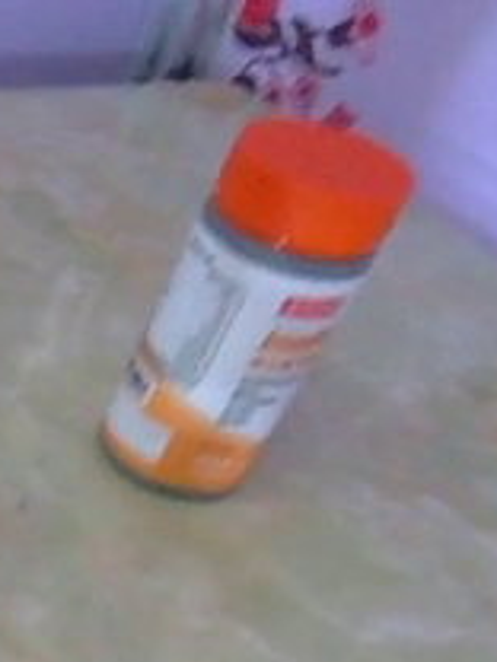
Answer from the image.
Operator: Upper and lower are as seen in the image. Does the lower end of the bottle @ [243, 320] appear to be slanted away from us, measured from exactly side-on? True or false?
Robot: True
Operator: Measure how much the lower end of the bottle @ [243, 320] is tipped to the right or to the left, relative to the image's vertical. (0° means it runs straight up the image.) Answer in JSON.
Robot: {"direction": "left", "degrees": 29}
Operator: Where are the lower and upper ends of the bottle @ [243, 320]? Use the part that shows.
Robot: [152, 487] and [347, 129]
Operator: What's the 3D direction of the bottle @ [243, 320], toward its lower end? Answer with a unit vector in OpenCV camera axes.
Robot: x=-0.40, y=0.83, z=0.39
